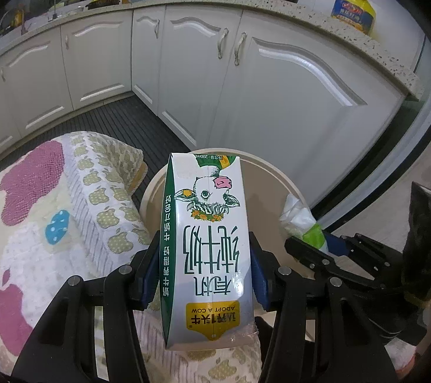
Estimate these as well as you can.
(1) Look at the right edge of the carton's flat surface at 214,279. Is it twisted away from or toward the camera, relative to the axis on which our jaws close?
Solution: away
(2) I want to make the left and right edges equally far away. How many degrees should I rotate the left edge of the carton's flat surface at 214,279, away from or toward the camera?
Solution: turn it 13° away from the camera
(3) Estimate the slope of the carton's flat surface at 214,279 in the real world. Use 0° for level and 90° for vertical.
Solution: 13°
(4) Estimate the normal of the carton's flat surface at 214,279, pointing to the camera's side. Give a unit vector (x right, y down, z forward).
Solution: [0.23, -0.37, -0.90]
